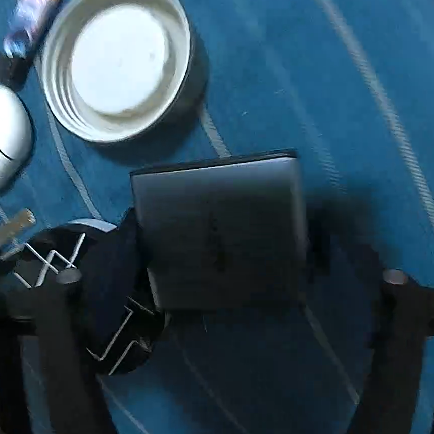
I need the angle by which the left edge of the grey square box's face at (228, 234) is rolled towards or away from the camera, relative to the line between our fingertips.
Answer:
away by 5 deg
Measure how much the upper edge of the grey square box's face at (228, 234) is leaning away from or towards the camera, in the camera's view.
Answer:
towards by 17 deg
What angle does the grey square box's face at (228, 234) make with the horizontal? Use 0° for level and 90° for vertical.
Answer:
4 deg
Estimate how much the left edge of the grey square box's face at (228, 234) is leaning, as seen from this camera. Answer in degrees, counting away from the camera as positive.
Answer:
6
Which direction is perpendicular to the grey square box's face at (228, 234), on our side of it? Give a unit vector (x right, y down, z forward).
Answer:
[-0.13, 0.23, -0.96]
